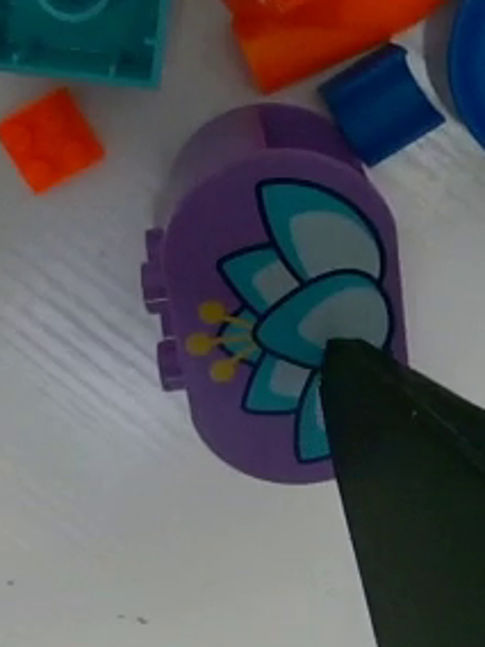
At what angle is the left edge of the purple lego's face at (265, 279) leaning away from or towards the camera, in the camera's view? towards the camera by 2 degrees
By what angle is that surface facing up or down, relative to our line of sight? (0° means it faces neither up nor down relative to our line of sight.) down by 21 degrees
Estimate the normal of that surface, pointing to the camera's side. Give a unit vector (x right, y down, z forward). x=0.01, y=0.41, z=-0.91
